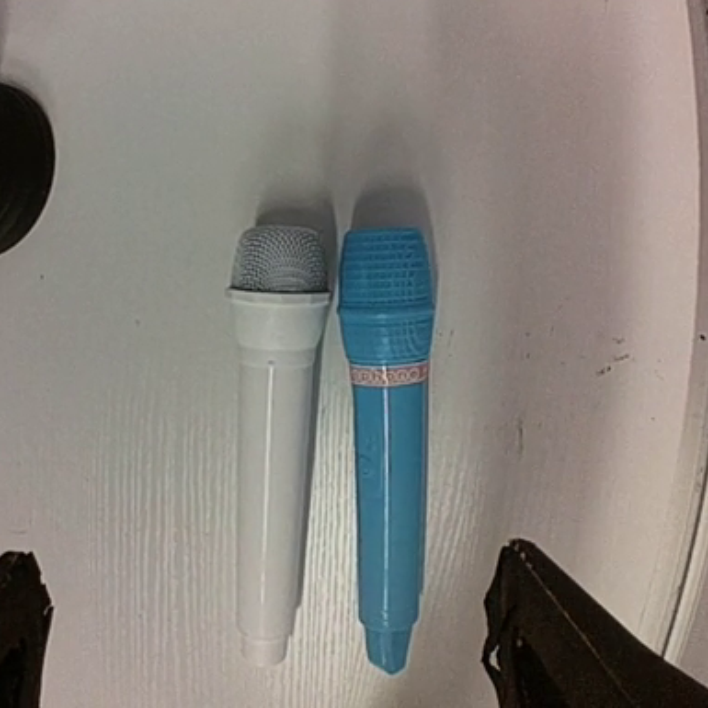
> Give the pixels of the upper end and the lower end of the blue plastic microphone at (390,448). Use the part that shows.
(382,223) and (389,674)
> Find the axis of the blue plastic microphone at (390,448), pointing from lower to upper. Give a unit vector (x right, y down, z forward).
(-0.05, -0.98, -0.20)
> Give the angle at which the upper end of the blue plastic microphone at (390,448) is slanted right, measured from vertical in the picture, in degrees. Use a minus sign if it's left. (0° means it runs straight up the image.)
-1
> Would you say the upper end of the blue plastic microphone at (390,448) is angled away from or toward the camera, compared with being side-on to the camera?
toward the camera
